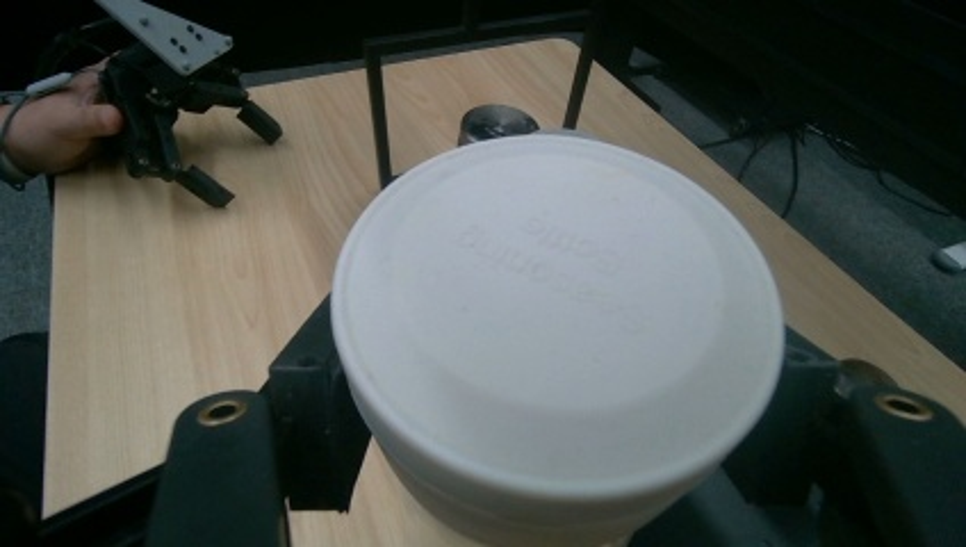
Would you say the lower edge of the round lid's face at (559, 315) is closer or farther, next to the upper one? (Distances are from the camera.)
Closer

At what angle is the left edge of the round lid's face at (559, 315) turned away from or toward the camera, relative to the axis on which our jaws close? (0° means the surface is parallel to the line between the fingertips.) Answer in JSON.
{"direction": "none", "degrees": 0}

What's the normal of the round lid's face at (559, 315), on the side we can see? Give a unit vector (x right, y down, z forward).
(0.02, -0.59, -0.81)

